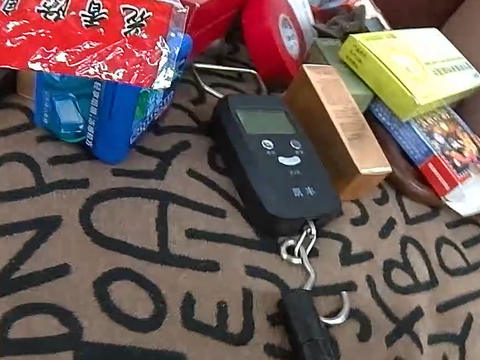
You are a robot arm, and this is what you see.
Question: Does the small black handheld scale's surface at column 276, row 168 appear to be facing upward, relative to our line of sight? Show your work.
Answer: Normal (right, down, forward): [0.34, -0.62, -0.71]
Result: Yes.

